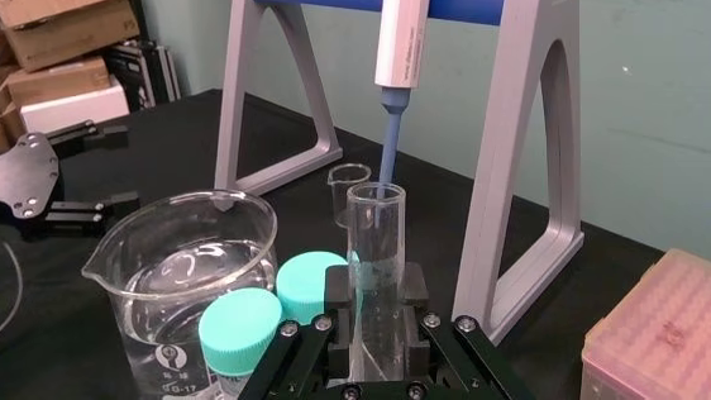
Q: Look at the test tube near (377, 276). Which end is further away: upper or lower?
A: the lower end
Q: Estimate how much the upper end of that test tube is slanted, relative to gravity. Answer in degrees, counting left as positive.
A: -2
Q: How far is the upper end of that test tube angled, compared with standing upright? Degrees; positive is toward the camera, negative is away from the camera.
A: -16
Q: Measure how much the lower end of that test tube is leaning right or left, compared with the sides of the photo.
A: 1 degree right
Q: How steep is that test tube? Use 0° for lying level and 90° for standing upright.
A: 74 degrees
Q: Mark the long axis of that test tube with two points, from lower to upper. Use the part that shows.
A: (378, 381) and (376, 182)
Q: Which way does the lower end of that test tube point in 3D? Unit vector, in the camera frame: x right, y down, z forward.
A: (0.01, 0.97, 0.25)
